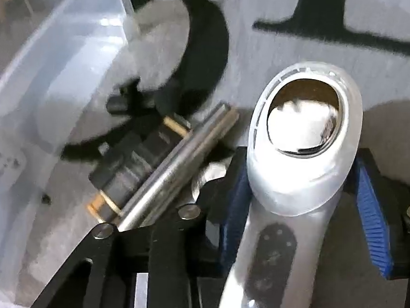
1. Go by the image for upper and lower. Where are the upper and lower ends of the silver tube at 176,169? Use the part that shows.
232,106 and 123,233
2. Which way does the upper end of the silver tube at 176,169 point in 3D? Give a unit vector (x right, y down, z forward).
(0.64, -0.74, 0.20)
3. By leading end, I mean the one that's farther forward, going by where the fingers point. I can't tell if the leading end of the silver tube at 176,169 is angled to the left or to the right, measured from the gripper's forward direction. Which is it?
to the right
